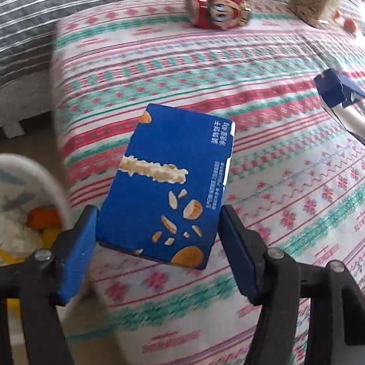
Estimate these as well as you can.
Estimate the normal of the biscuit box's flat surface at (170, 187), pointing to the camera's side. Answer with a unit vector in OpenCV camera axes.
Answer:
(0.06, -0.36, -0.93)
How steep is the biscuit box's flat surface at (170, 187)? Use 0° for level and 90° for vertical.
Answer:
4°
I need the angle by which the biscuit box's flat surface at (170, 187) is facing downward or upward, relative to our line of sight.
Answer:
upward by 20°
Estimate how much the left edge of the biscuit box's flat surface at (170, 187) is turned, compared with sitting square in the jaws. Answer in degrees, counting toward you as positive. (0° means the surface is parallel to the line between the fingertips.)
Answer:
-3
